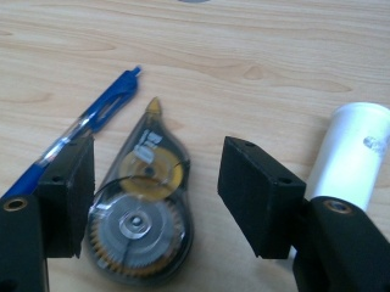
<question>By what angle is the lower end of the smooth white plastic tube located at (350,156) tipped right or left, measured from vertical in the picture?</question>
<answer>19 deg left</answer>
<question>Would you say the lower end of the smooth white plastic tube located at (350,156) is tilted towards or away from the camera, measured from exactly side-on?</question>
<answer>Towards</answer>
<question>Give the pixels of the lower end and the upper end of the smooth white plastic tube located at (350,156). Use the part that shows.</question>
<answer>(332,207) and (369,103)</answer>
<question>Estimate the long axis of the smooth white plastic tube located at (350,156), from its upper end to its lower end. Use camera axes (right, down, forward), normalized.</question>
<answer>x=-0.46, y=0.75, z=-0.48</answer>
